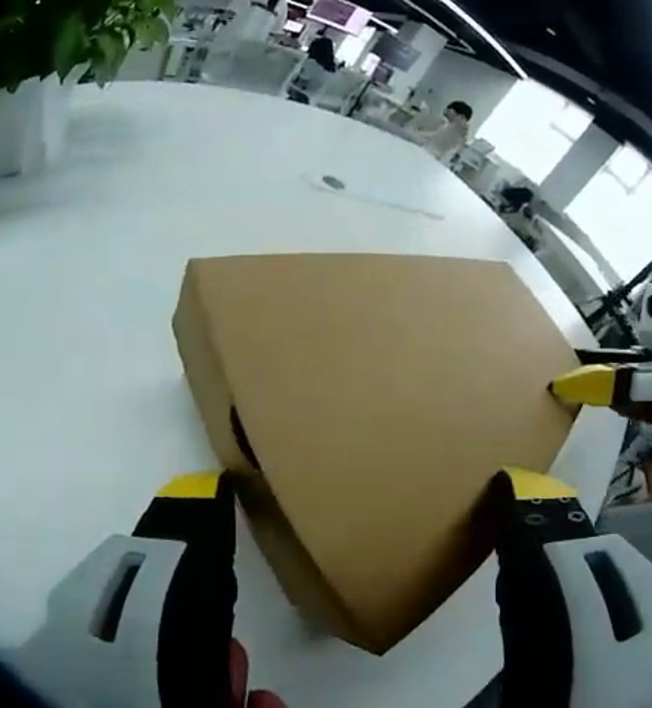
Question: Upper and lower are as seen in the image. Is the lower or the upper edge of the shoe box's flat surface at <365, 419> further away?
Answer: Upper.

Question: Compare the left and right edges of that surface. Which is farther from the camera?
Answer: Right.

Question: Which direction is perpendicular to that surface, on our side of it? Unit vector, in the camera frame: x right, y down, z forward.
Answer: x=0.37, y=-0.53, z=-0.76

